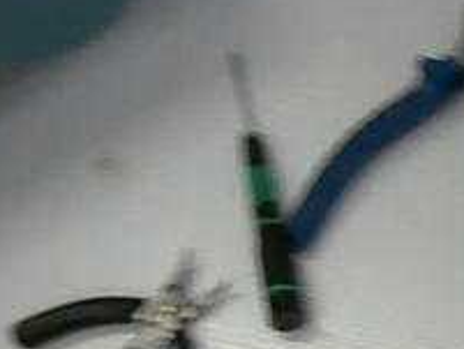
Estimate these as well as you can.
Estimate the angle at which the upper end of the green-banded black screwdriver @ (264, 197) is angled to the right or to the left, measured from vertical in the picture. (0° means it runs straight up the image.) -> Left by 11°.
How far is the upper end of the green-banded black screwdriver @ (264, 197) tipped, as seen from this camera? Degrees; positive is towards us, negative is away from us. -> -40
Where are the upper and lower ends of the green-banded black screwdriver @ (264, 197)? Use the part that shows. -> (236, 53) and (291, 330)
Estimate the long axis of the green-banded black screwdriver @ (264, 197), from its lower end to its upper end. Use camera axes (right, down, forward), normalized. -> (-0.11, -0.76, 0.64)
